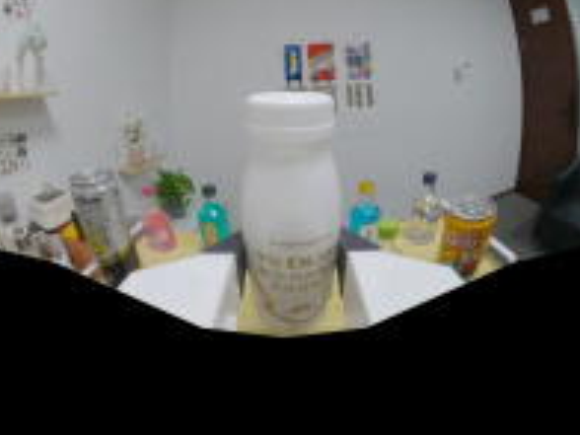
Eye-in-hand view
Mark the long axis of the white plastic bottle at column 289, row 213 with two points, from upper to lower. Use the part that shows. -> column 290, row 92 and column 287, row 330
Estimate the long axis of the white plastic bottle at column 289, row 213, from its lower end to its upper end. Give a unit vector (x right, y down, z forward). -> x=0.01, y=-0.88, z=-0.48
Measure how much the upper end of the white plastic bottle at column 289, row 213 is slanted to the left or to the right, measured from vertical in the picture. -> Right by 1°.
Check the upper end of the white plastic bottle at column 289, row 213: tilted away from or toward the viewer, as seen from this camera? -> Toward.
